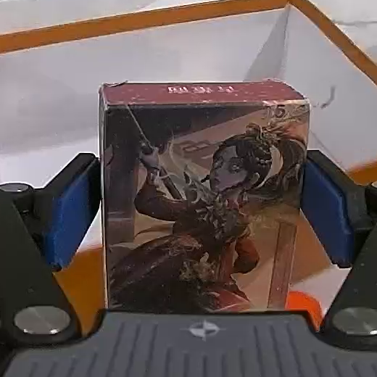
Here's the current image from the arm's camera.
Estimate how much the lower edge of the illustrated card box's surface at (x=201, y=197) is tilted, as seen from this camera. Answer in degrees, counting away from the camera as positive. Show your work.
Normal (right, down, forward): (0.12, 0.43, -0.90)
Result: 27
